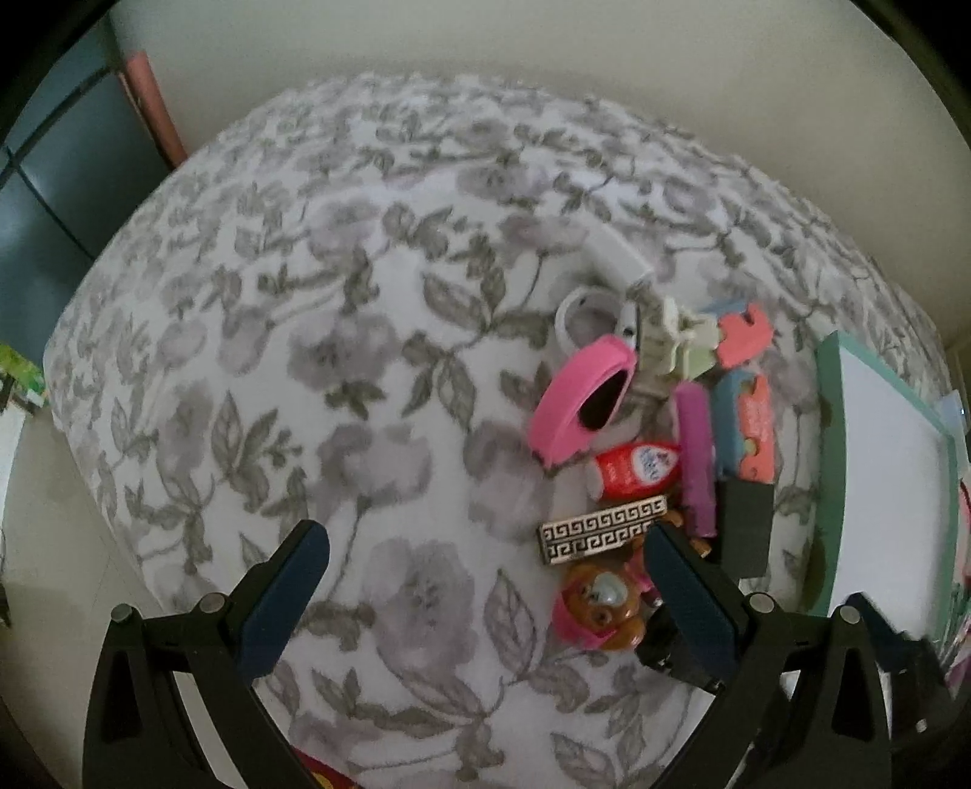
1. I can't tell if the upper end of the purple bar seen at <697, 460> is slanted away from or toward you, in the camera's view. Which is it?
away from me
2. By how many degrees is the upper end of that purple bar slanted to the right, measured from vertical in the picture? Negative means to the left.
-5
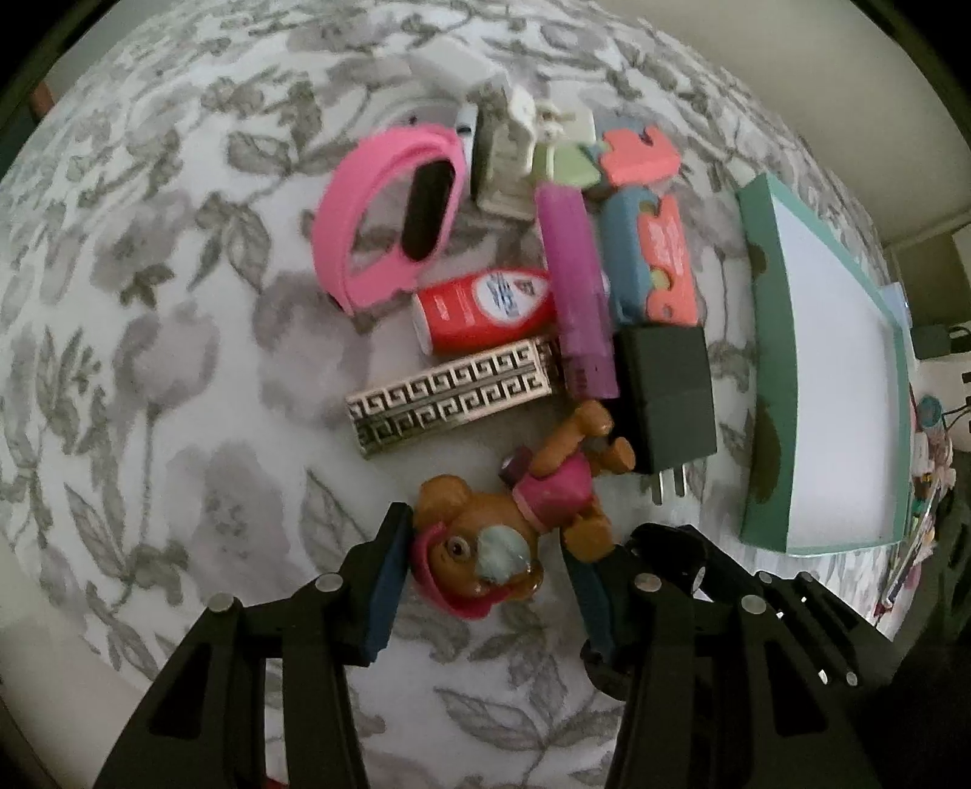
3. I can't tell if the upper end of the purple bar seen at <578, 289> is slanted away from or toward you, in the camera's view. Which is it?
away from me
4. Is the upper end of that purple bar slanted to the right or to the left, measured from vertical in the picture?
to the left
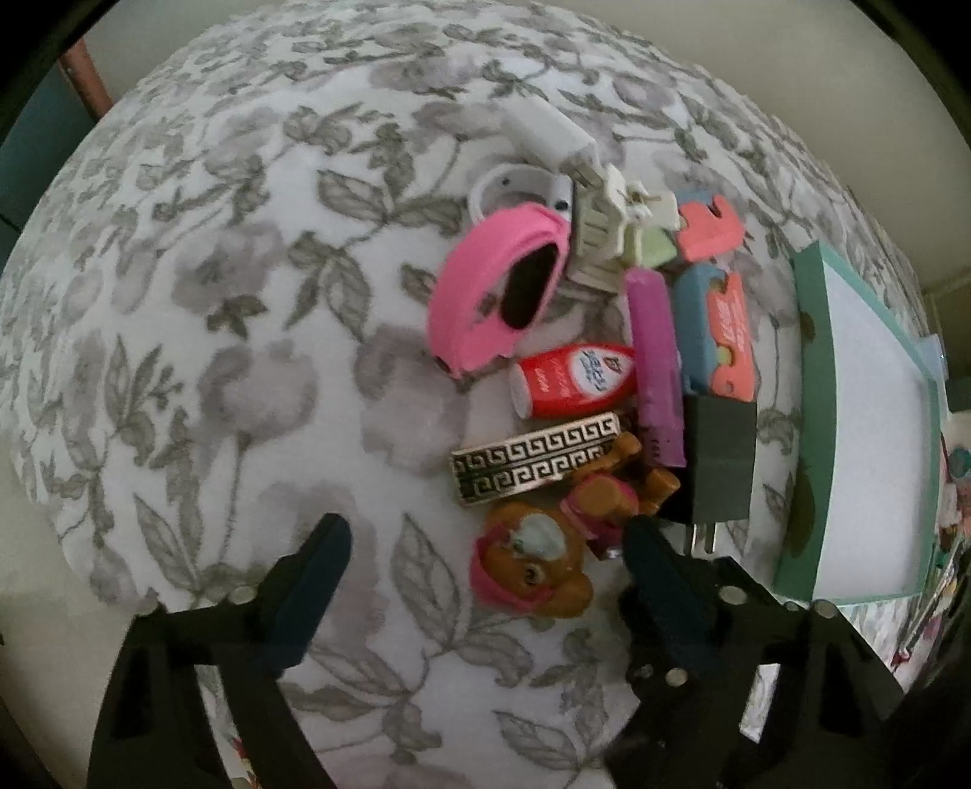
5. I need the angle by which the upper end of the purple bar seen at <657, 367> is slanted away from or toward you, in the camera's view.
13 degrees away from me
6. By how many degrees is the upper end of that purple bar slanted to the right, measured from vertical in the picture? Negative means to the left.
-8
